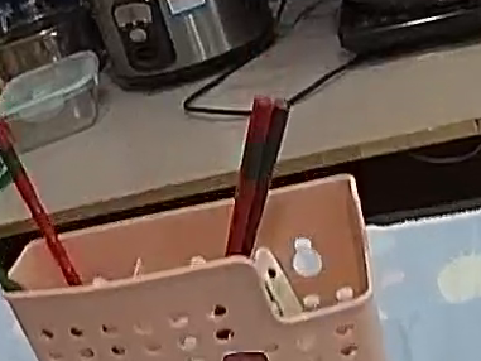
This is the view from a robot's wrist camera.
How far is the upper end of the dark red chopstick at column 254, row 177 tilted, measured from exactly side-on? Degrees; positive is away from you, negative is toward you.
-35
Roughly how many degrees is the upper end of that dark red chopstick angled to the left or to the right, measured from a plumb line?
25° right
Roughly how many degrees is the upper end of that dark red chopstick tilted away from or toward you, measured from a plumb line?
13° toward
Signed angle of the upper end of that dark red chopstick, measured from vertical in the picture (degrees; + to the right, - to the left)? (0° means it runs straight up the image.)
13
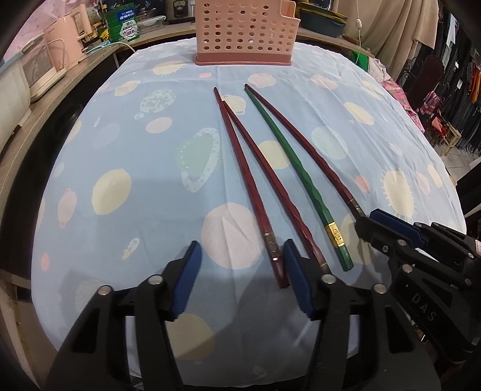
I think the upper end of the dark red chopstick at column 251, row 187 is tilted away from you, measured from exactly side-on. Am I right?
yep
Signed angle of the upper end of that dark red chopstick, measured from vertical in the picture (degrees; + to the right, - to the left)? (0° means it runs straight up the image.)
-20
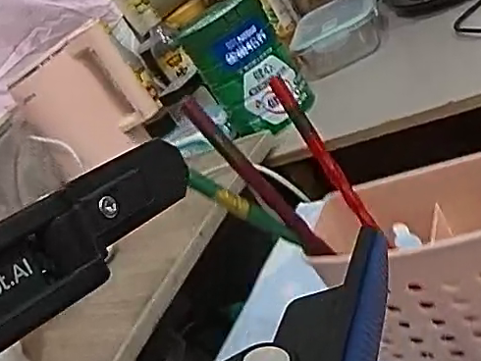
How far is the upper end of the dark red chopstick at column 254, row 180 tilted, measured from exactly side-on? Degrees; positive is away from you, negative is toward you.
-11
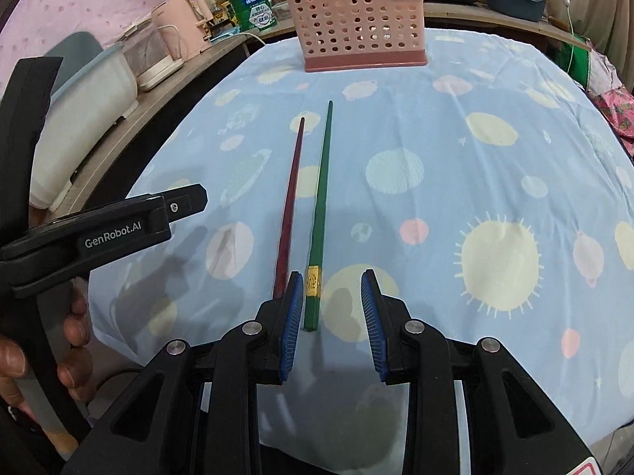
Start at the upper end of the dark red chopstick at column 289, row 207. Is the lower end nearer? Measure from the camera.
yep
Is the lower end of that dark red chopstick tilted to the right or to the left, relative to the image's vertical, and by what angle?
8° left
